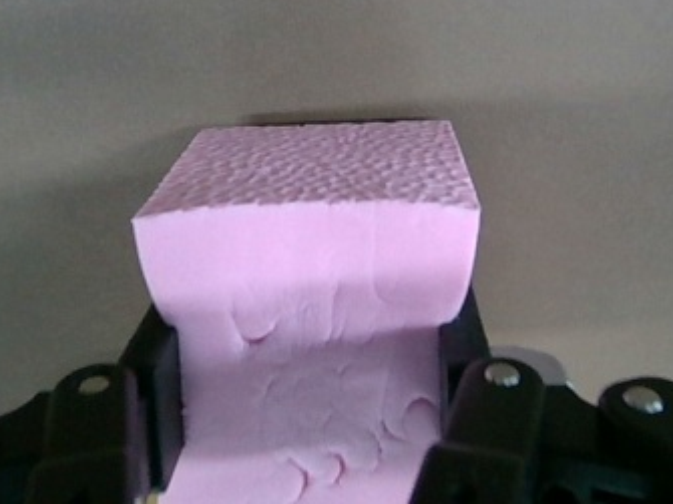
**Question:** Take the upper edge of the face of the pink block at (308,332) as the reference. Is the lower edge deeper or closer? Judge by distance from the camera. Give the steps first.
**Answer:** Normal (right, down, forward): [-0.03, 0.38, -0.92]
Result: Deeper.

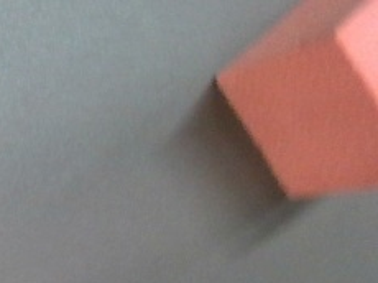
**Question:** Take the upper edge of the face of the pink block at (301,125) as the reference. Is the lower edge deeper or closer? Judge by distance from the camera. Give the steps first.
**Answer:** Normal (right, down, forward): [-0.70, 0.57, -0.43]
Result: Deeper.

